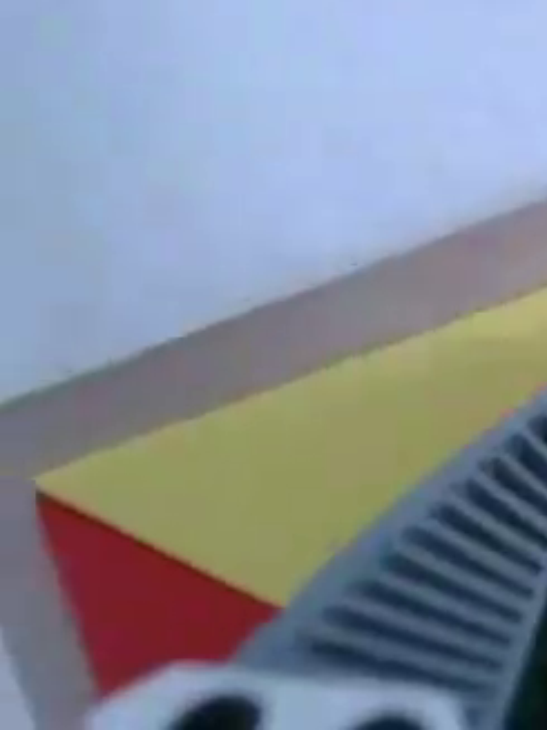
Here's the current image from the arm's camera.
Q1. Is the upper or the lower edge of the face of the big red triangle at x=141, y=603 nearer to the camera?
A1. upper

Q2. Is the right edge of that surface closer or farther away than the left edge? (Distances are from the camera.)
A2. closer

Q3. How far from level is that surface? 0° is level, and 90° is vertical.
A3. 1°

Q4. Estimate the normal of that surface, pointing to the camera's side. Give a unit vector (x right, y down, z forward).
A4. [-0.42, 0.12, -0.90]

